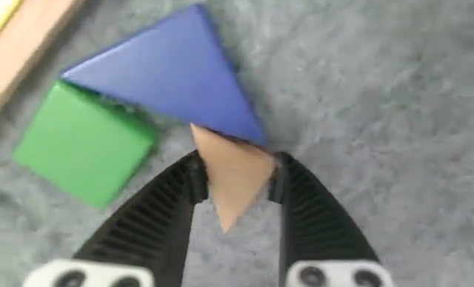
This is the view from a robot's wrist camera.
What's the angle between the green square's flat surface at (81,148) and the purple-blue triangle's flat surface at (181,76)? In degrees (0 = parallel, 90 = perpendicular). 1°
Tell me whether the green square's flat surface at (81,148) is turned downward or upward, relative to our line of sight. down
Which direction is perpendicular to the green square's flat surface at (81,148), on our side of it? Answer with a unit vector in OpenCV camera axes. [0.00, 0.48, -0.88]
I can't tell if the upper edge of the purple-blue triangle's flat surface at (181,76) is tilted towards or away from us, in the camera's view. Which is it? towards
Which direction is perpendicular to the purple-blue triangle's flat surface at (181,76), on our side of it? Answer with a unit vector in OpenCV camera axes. [0.03, 0.48, -0.88]
